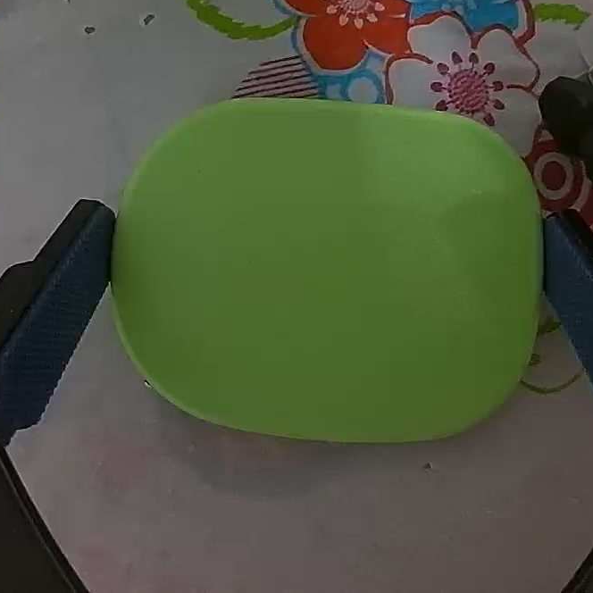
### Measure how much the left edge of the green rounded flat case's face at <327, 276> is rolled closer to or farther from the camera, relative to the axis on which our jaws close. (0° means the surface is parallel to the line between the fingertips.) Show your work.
Normal (right, down, forward): [-0.04, 0.10, -0.99]
Line between the fingertips: [1.00, 0.01, -0.03]
Result: 0°

